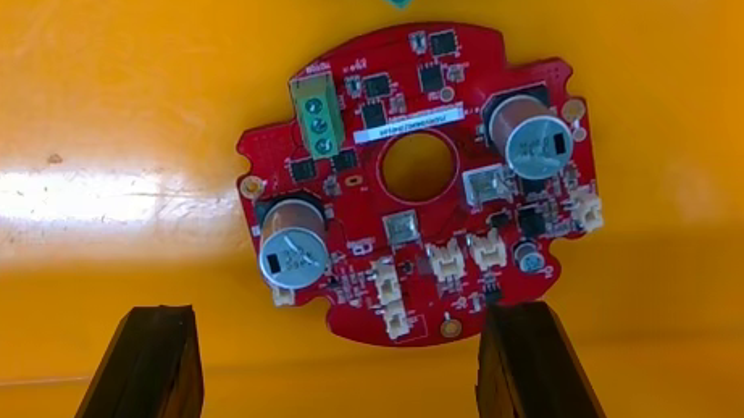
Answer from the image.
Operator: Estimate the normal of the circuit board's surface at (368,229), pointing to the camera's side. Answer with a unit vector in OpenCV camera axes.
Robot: [0.10, 0.49, -0.87]
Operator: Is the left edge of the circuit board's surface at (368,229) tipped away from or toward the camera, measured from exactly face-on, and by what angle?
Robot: 6 deg toward
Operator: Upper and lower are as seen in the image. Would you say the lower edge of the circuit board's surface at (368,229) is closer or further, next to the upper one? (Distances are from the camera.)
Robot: further
